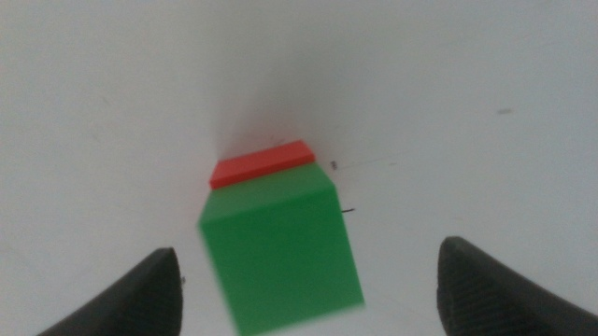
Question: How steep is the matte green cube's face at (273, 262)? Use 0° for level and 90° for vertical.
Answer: 6 degrees

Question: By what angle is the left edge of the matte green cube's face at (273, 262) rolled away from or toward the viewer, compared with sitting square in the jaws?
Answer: 8 degrees toward

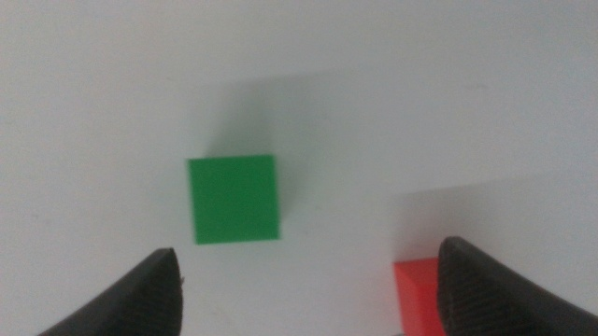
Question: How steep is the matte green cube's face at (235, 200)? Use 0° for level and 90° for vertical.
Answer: 11 degrees

